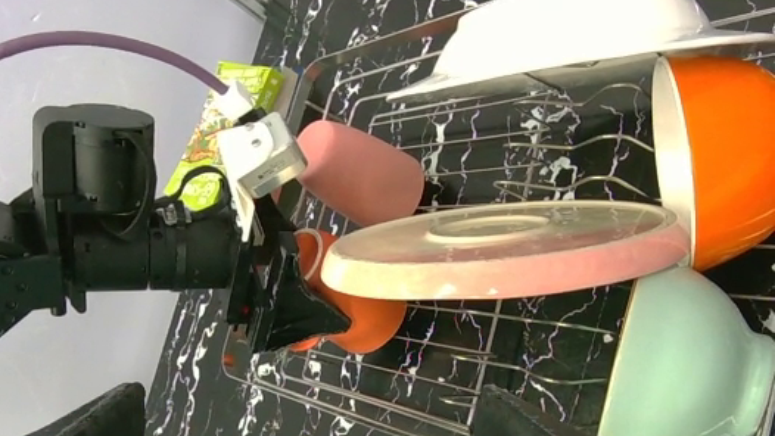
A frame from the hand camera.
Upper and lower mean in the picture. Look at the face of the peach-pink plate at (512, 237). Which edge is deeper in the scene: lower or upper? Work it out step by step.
Normal (right, down, forward): x=-0.12, y=-0.98, z=-0.14
Result: Upper.
